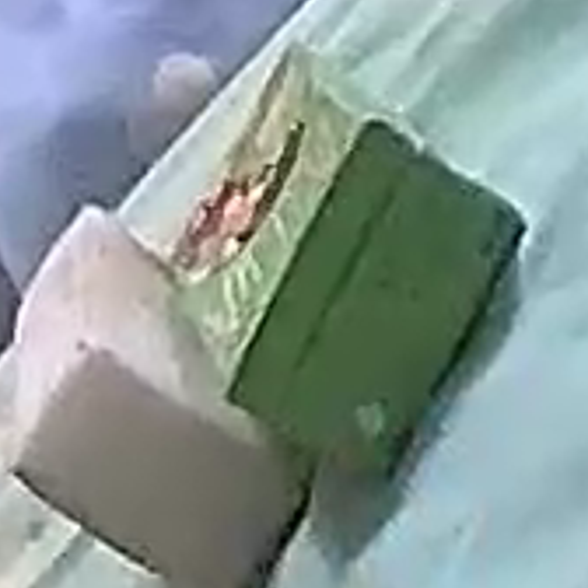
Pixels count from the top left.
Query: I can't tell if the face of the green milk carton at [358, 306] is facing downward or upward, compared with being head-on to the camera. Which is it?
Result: down
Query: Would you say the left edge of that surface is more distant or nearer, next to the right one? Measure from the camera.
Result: nearer
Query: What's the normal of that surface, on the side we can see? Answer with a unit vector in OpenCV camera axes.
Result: (0.14, 0.21, -0.97)
